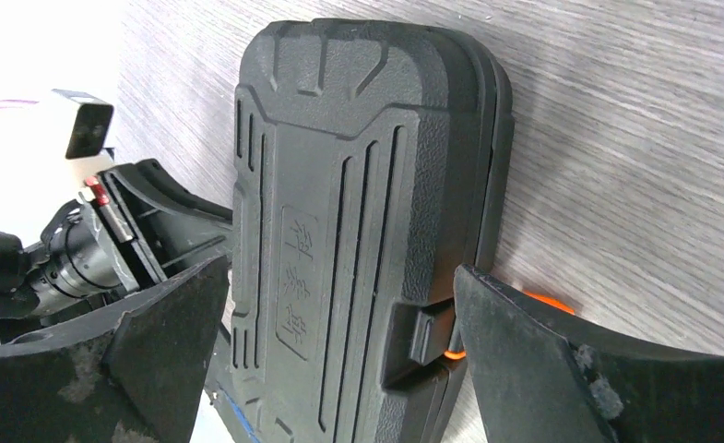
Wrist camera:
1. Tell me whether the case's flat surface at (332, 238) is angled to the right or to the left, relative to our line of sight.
Left.
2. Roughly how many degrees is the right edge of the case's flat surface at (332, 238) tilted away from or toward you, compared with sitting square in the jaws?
Toward by 43°.
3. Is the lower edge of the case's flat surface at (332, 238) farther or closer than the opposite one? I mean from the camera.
Farther.
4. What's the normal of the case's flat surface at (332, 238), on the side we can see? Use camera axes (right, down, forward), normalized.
x=-0.65, y=0.16, z=-0.74
